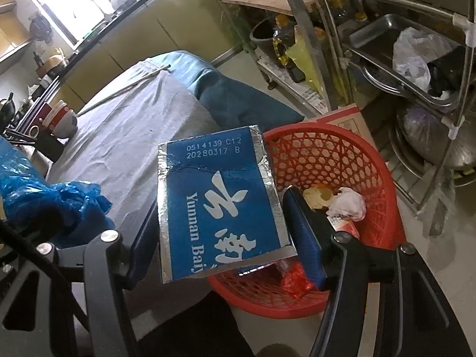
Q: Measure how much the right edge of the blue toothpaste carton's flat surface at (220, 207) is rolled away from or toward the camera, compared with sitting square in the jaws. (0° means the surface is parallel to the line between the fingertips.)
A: Toward by 3°
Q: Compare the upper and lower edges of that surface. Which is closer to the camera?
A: Lower
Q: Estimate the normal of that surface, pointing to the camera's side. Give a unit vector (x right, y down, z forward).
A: [0.00, -0.49, -0.87]
